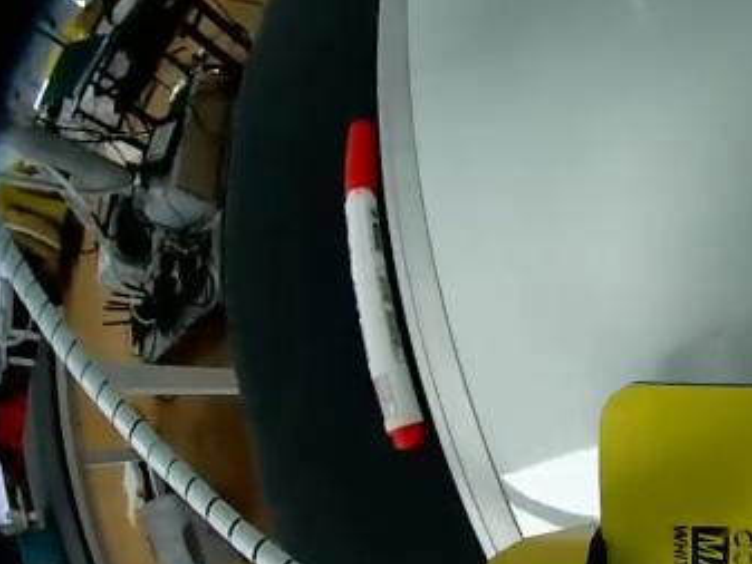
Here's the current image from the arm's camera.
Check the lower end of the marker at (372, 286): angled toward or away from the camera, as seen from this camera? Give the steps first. Ends: lower (412, 450); upper (357, 118)
Axis, upper to lower (right, down, forward): x=0.18, y=0.91, z=-0.37
Result: Toward.
